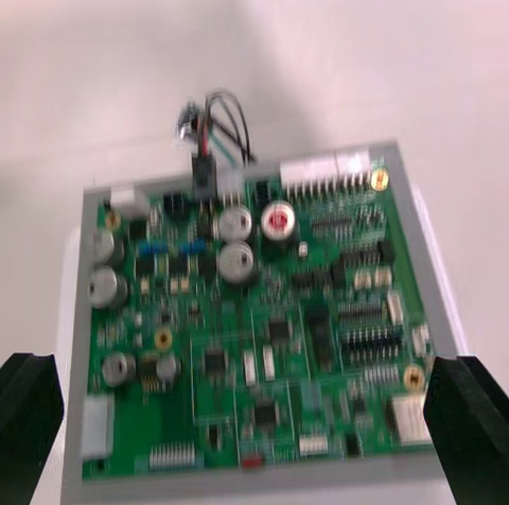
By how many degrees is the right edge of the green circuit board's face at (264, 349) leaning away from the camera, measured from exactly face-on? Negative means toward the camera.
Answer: -8
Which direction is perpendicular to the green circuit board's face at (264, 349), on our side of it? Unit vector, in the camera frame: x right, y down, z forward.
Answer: (-0.16, -0.20, -0.97)
